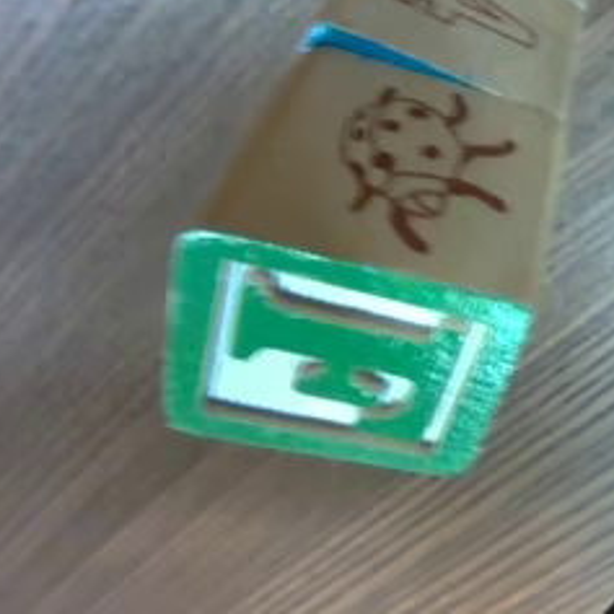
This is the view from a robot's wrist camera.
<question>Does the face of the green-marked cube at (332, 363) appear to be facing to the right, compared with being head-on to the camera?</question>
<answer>No.</answer>
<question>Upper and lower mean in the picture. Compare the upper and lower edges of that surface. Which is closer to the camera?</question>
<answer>The upper edge.</answer>
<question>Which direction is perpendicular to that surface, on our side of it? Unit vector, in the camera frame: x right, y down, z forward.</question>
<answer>x=-0.28, y=0.72, z=-0.63</answer>
